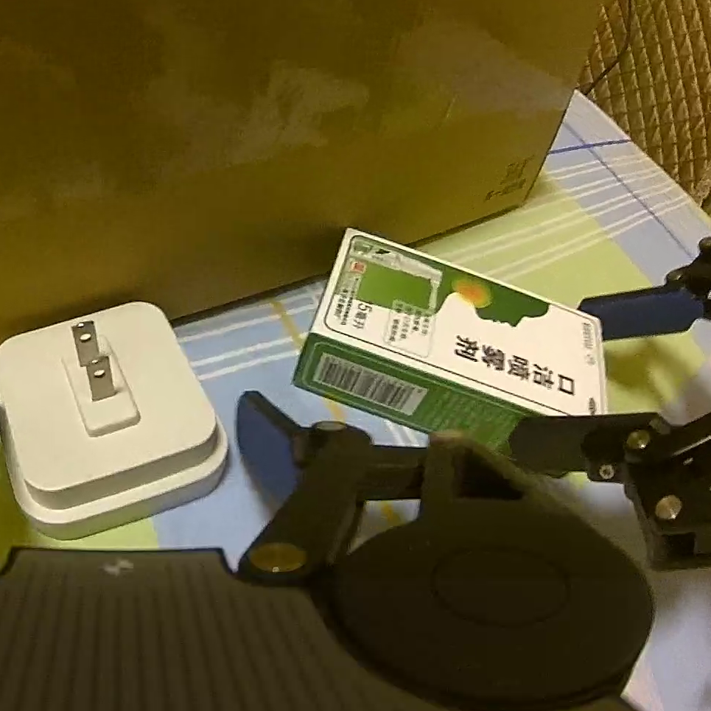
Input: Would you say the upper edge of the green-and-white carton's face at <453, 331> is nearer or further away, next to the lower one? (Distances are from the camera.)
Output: further away
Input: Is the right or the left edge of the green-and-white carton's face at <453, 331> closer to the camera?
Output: the left edge
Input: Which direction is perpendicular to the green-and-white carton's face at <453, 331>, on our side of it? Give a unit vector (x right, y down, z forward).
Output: (0.27, -0.56, -0.78)
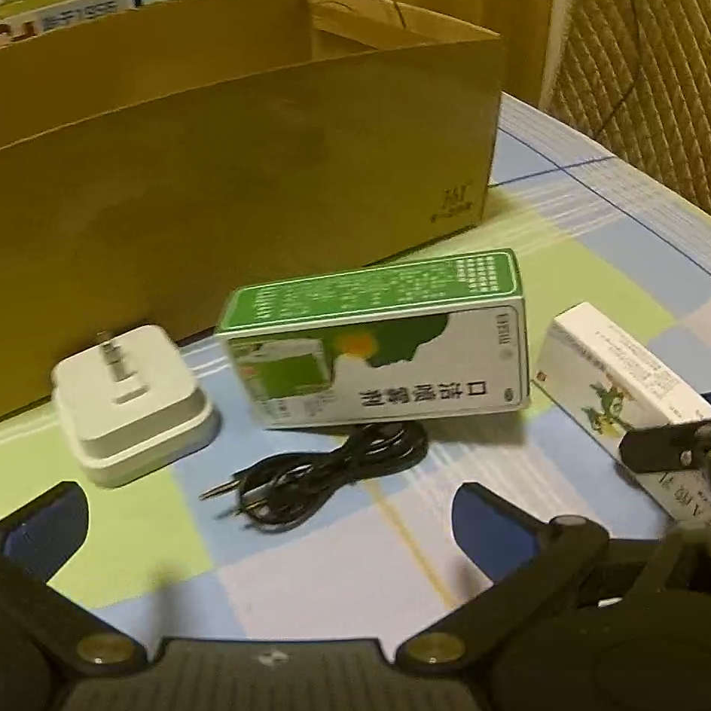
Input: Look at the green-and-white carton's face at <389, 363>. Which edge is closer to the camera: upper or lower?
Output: the upper edge
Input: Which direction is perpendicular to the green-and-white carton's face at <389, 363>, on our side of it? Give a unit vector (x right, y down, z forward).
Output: (-0.10, 0.65, -0.75)
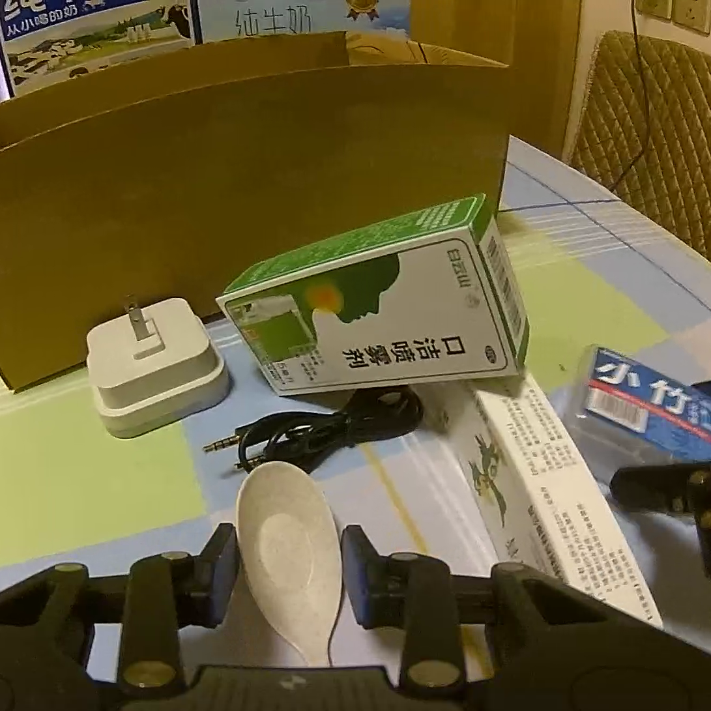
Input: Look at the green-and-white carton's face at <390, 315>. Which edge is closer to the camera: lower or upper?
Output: the upper edge
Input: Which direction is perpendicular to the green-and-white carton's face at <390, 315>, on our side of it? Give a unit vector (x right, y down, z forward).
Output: (-0.40, 0.59, -0.71)
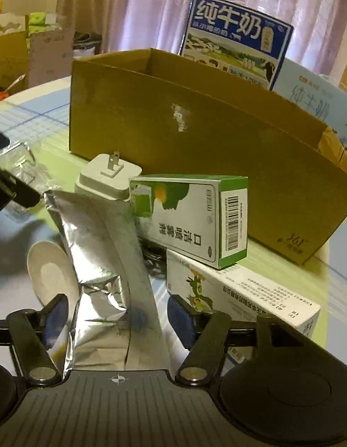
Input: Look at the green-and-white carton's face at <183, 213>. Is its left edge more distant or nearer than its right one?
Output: more distant
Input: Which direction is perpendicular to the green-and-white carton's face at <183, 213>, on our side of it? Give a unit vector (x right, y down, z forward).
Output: (-0.79, 0.16, -0.59)
